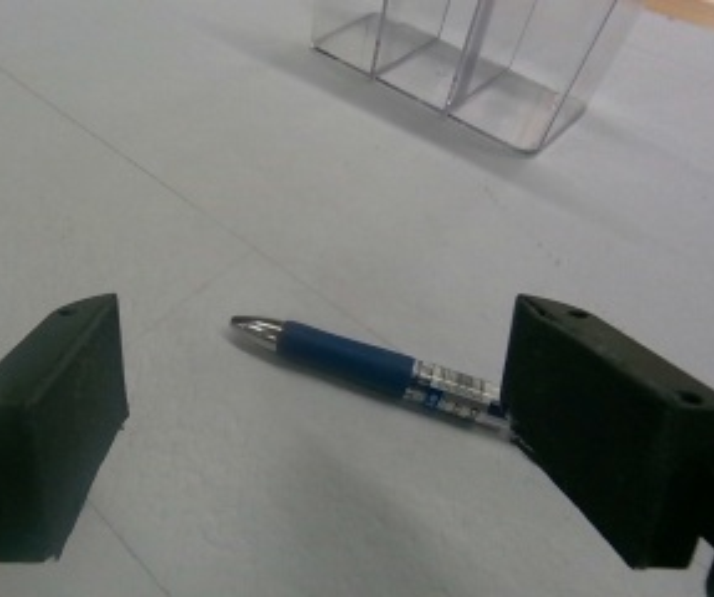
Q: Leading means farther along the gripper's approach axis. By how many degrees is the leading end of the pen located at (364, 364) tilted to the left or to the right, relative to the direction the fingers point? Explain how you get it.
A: Ends: left (231, 321); right (511, 411)
Axis, right to left (right, down, forward): x=-0.96, y=-0.29, z=0.04
Fingers: x=-0.16, y=-0.31, z=0.94
Result: 73 degrees left
